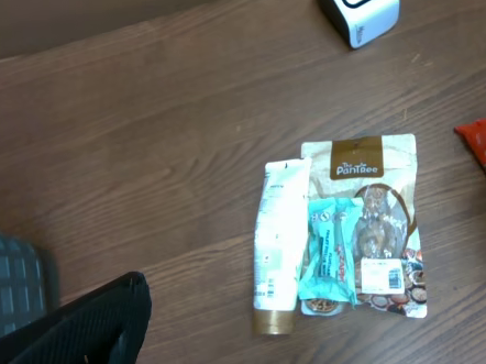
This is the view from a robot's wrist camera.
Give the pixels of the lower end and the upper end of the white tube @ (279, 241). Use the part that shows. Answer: (269, 334) and (289, 156)
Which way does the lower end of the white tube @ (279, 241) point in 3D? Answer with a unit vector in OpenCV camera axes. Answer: (-0.14, 0.94, -0.30)
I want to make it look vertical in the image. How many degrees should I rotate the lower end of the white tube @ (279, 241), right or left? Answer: Turn it right by 6 degrees.
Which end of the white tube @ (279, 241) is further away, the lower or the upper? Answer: Upper.
